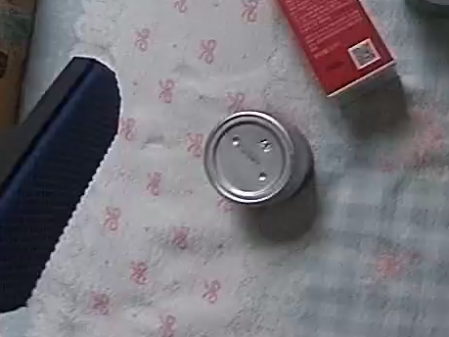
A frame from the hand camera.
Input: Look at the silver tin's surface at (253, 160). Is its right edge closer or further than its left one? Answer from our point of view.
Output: closer
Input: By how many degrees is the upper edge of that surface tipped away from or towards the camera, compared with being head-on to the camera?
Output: 1° away
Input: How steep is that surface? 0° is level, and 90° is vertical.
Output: 2°
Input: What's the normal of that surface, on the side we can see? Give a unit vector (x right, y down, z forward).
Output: [-0.36, -0.01, -0.93]
